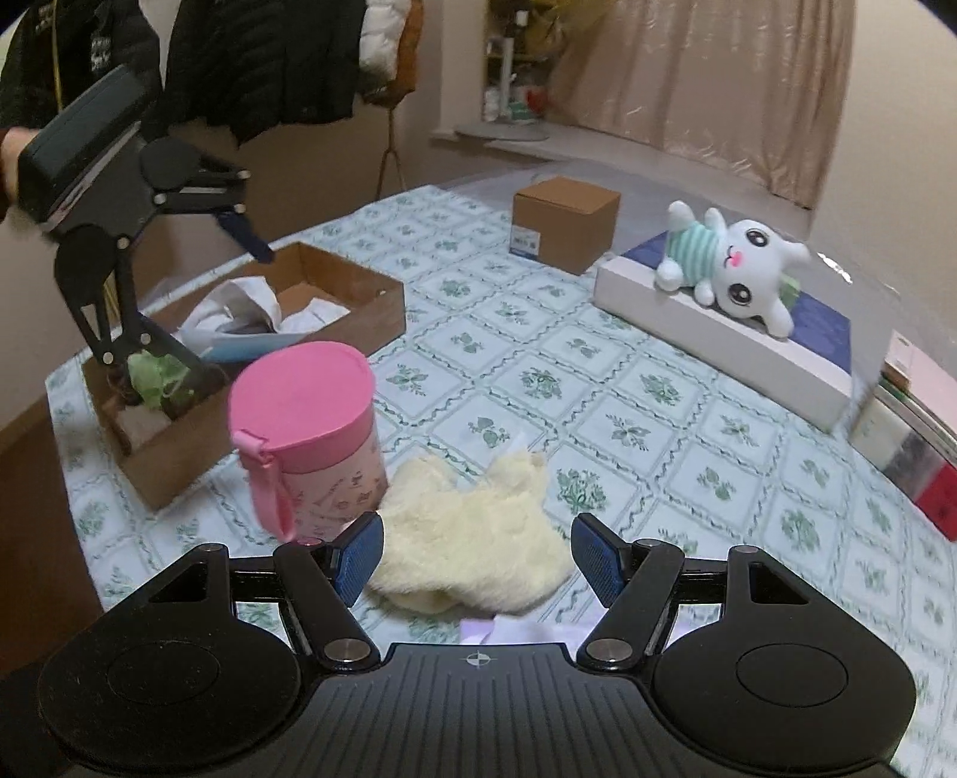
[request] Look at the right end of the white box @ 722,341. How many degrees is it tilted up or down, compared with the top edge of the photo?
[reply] 28° down
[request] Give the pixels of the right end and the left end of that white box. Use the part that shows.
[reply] 844,412 and 593,281
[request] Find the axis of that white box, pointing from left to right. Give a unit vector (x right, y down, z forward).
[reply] x=0.75, y=0.45, z=-0.49
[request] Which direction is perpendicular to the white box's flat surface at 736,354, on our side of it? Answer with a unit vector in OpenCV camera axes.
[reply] x=-0.65, y=0.36, z=-0.67
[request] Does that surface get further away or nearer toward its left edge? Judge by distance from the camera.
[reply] further away
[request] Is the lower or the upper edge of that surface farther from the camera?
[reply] lower
